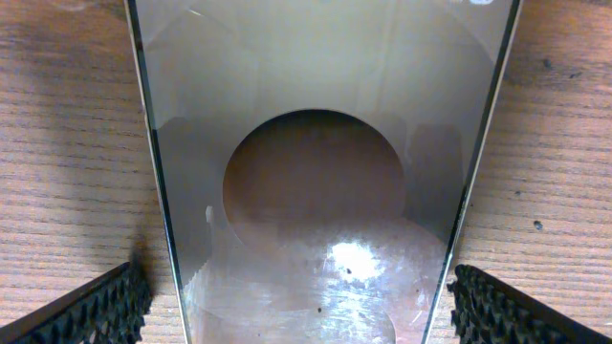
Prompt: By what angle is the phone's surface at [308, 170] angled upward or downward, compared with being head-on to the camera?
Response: Down by 22°.

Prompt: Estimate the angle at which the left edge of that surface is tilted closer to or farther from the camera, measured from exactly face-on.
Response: Closer by 2°.

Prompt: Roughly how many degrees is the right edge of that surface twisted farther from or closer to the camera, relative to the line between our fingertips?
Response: Farther by 2°.

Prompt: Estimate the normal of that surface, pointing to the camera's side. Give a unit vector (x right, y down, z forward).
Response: [0.03, 0.37, -0.93]

